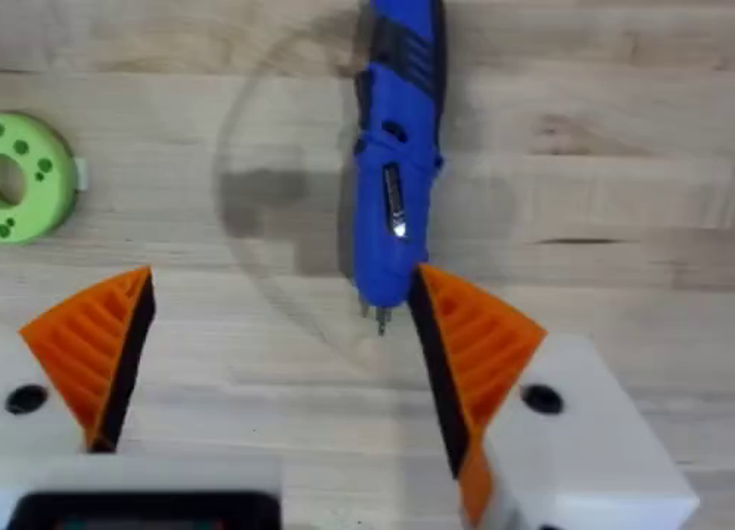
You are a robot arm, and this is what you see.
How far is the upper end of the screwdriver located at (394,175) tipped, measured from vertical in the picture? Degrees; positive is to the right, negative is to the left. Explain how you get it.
Ends: upper (411,0); lower (378,334)
Result: 6
